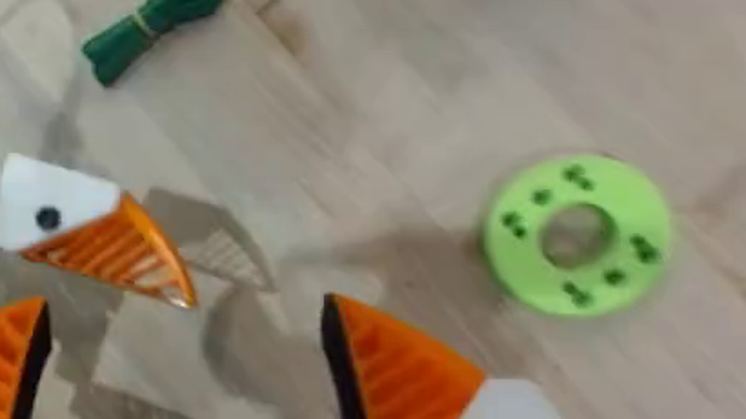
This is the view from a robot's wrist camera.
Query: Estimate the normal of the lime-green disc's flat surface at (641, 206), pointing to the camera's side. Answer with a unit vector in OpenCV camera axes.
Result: x=0.00, y=-0.02, z=-1.00
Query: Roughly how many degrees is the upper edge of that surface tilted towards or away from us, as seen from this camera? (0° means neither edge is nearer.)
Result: Away from us by 1 degree
